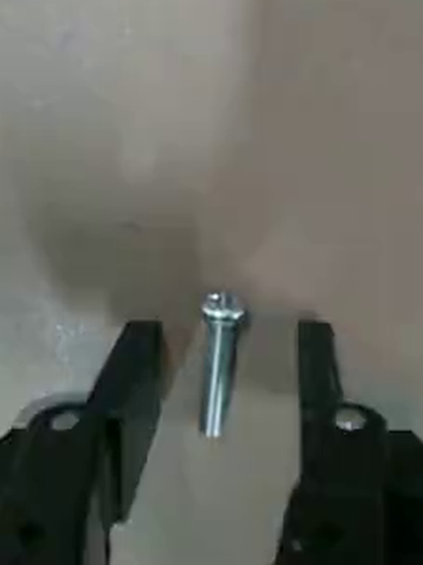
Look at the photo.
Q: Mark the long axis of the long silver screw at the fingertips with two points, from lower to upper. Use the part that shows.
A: 212,437 and 225,293
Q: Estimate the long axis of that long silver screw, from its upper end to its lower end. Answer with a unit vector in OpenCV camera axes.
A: [-0.07, 0.89, 0.46]
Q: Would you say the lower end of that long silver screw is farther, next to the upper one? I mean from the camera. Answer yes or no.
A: yes
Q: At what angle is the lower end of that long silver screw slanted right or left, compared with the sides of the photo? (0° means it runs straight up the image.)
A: left by 5 degrees
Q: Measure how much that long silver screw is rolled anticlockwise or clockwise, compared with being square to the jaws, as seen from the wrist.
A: clockwise by 6 degrees
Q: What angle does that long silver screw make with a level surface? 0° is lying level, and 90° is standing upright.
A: 2 degrees
